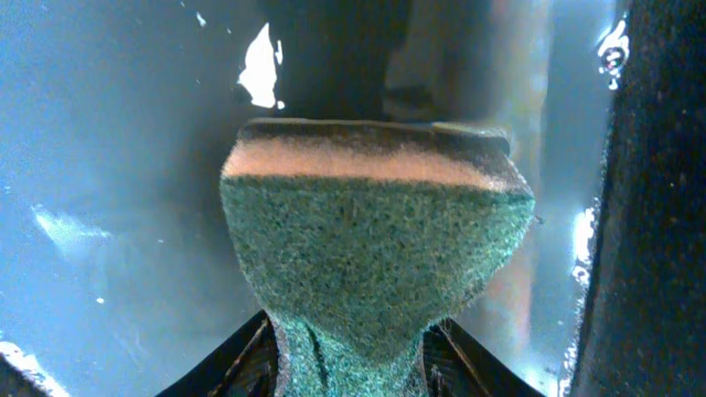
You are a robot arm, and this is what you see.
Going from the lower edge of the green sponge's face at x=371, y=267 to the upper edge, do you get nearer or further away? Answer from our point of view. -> nearer
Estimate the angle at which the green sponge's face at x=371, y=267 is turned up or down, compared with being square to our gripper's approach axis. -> down by 2°
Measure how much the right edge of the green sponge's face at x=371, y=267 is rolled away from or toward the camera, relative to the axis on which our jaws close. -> toward the camera by 2°
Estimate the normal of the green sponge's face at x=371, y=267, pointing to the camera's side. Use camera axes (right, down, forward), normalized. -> x=-0.03, y=0.45, z=-0.89
